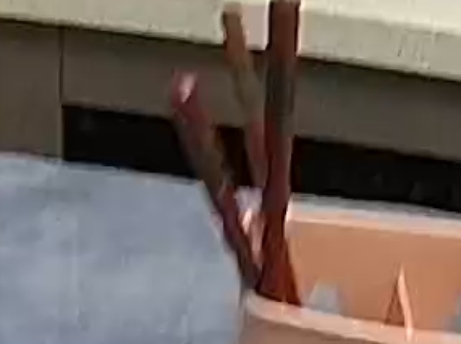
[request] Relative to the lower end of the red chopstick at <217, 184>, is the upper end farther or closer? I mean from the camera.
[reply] Closer
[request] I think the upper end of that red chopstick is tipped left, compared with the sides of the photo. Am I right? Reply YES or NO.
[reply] YES
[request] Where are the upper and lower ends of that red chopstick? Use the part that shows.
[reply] <178, 76> and <256, 290>
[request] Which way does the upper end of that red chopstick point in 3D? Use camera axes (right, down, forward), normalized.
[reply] [-0.23, -0.66, -0.71]
